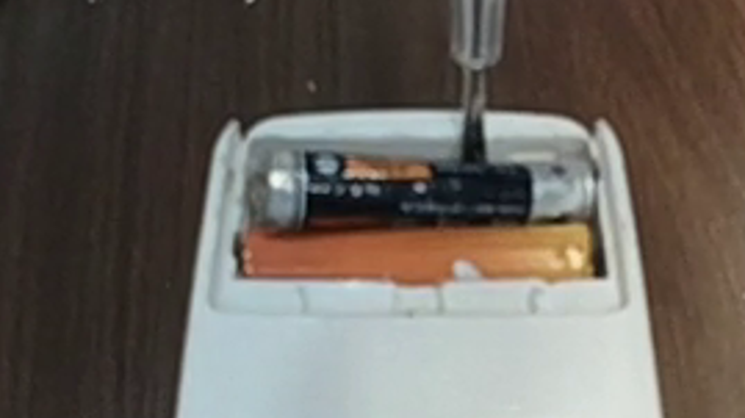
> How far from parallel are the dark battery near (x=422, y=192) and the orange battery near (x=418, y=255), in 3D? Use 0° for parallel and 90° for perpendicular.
4 deg
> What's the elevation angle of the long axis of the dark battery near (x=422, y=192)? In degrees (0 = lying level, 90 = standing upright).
11 deg
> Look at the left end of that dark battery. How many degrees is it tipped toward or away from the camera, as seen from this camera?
away by 1 deg
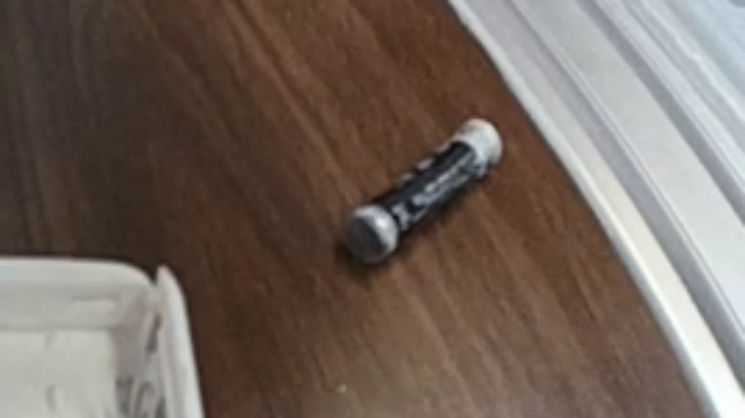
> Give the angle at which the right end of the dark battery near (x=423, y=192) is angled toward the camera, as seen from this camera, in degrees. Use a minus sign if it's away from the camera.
-44
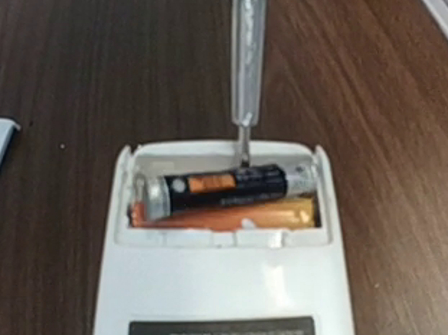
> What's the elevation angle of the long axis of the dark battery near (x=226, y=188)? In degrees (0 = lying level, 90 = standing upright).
17 deg
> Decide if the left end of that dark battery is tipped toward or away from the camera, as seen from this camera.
toward
